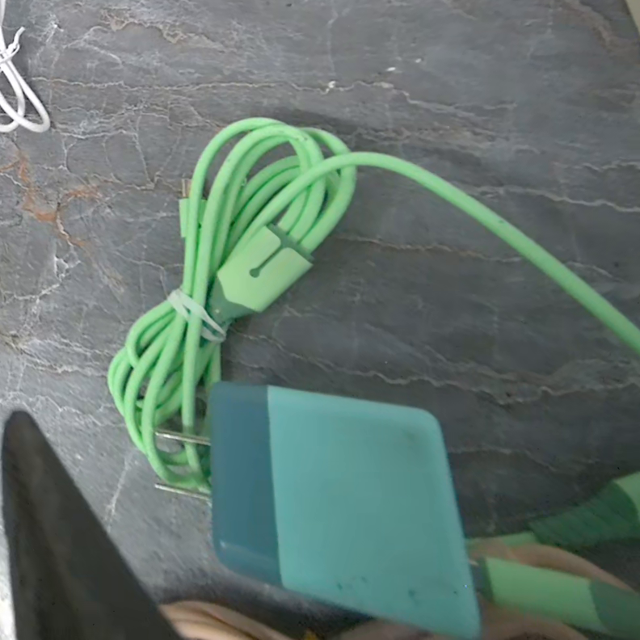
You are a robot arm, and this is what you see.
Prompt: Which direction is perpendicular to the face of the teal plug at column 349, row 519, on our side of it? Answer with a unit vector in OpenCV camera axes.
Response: [0.05, -0.30, -0.95]

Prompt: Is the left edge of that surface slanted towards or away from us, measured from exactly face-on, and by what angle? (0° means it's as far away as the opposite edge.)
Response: Towards by 4 degrees

